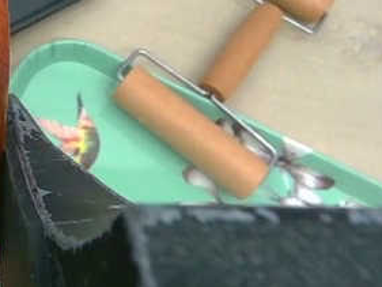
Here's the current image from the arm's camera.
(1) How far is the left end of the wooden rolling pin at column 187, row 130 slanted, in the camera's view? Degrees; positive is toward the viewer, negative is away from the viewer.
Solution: 7
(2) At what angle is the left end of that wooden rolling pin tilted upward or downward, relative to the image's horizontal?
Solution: 38 degrees up
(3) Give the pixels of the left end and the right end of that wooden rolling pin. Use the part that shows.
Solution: column 122, row 79 and column 258, row 186
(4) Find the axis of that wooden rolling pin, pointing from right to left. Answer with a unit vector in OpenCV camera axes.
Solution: x=-0.77, y=-0.62, z=-0.13
